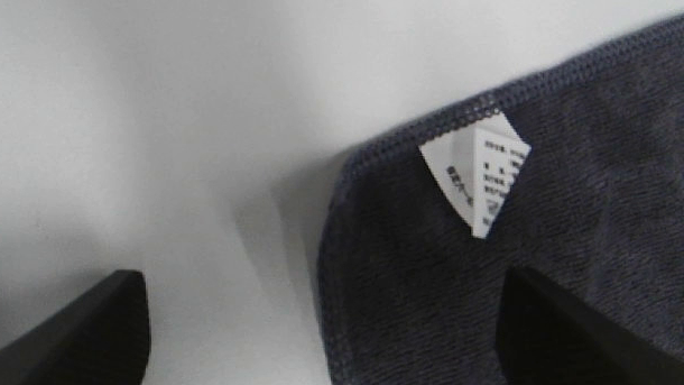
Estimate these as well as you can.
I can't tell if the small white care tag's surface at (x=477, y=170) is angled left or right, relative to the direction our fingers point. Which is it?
right

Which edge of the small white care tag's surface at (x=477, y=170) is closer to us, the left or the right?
left

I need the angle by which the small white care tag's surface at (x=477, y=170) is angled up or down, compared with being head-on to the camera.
3 degrees down

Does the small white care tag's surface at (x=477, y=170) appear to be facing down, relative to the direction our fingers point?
nope

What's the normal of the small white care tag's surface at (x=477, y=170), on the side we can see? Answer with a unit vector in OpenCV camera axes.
(0.27, 0.08, -0.96)

